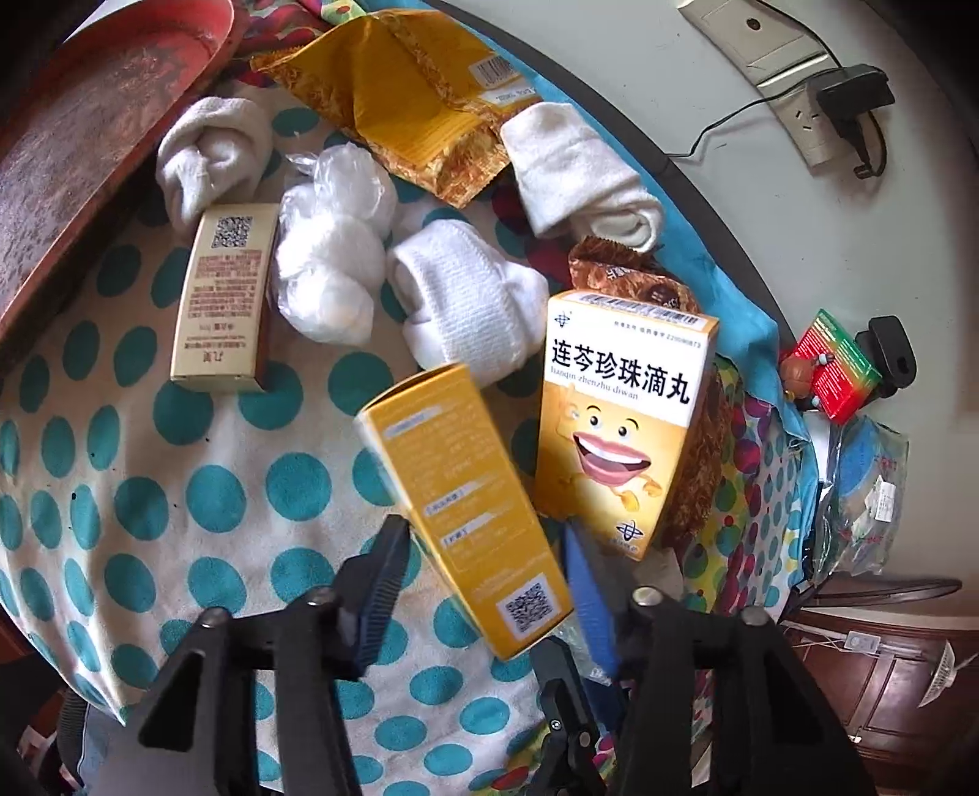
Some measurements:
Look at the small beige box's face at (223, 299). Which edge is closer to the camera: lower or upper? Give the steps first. Normal (right, down, forward): x=0.42, y=-0.13, z=-0.90
Result: Lower.
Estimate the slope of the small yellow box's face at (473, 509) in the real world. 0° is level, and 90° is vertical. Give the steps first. Normal (right, down, forward): x=0.39, y=-0.09, z=-0.92
Up: x=0.43, y=-0.13, z=-0.89
Result: 3 degrees.
